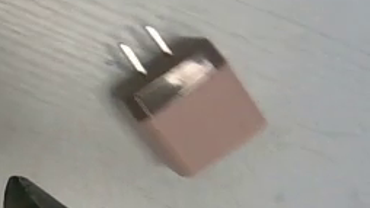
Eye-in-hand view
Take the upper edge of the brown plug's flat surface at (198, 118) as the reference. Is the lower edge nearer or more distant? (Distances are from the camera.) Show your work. Normal (right, down, forward): [0.37, 0.17, -0.92]
Result: more distant
